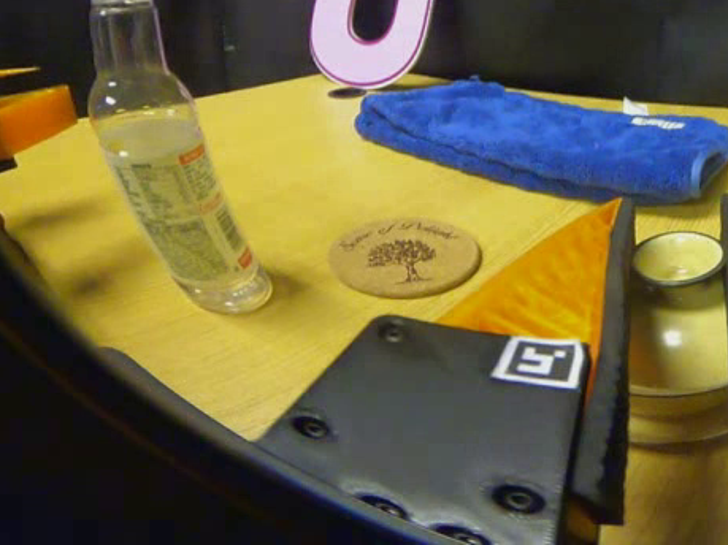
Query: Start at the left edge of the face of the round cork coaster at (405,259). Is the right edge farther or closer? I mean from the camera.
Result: Closer
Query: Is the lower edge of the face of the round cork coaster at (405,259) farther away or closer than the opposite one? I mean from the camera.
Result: Closer
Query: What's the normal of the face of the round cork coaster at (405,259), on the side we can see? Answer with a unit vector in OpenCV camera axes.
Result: x=-0.24, y=-0.76, z=-0.60
